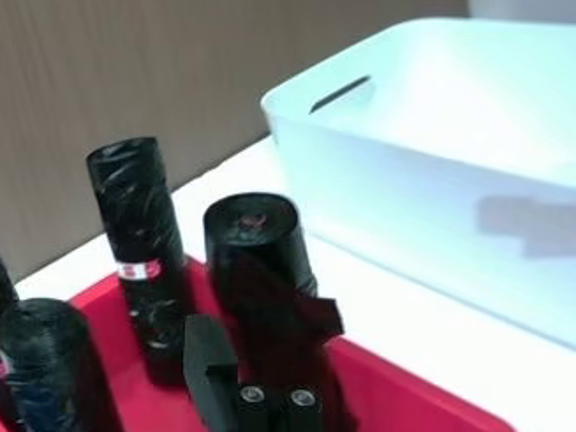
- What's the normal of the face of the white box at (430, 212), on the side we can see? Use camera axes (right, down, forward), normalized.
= x=-0.69, y=0.53, z=-0.49
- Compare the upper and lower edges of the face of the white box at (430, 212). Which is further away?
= The lower edge.
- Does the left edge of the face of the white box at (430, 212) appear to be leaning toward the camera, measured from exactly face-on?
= No.
